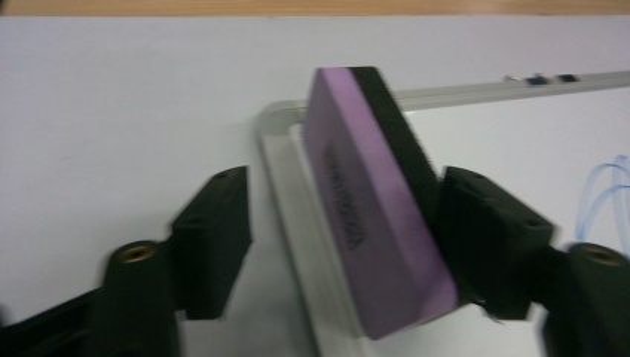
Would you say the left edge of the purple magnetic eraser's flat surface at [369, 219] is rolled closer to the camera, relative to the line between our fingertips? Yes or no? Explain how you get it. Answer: Normal (right, down, forward): [-0.92, 0.11, -0.36]
Line between the fingertips: [1.00, 0.01, 0.00]
Result: No
